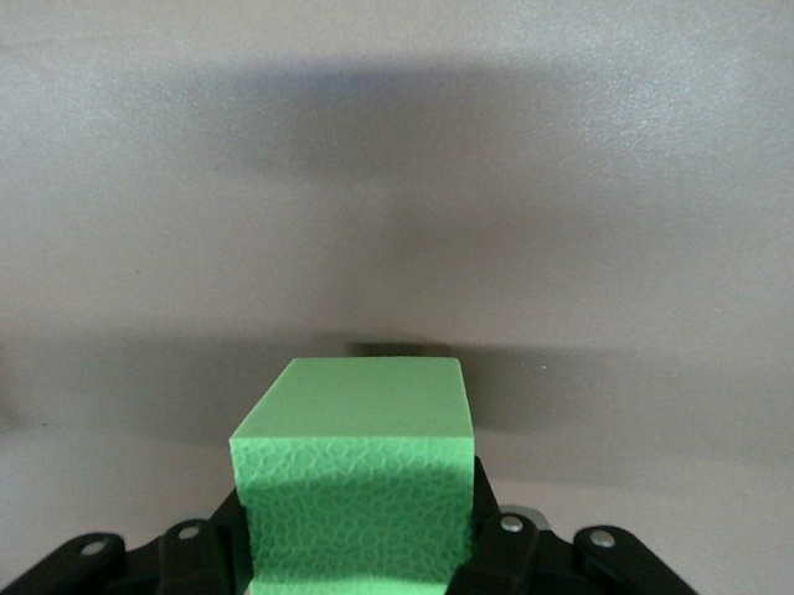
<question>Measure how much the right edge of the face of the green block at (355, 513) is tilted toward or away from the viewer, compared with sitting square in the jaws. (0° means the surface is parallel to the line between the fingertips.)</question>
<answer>3 deg toward.</answer>
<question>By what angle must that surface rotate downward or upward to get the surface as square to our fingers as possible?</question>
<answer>Turn it 3 deg up.</answer>
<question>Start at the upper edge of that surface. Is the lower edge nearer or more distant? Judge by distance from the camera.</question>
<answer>More distant.</answer>
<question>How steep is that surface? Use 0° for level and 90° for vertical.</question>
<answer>13 deg.</answer>
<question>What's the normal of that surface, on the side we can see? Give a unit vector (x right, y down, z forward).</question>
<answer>[-0.06, 0.16, -0.98]</answer>
